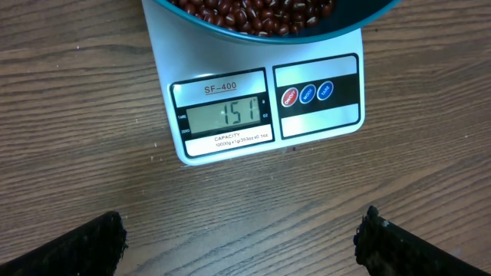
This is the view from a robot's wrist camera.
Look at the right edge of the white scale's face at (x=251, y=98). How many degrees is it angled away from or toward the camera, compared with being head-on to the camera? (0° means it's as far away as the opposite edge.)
11 degrees away from the camera.

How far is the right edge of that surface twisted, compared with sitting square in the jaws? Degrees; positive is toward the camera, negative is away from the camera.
-10

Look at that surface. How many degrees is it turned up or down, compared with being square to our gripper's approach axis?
14 degrees up.

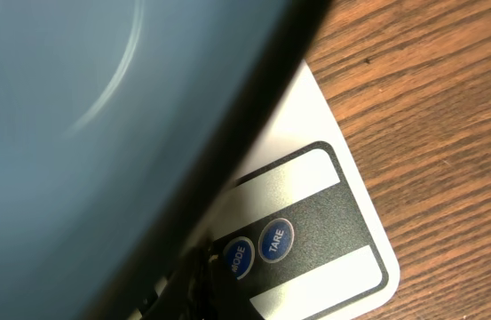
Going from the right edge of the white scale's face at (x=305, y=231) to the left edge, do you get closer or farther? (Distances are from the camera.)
Closer.

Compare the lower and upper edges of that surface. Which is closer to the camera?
The upper edge.

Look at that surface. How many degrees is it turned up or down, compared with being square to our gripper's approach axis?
21 degrees up.

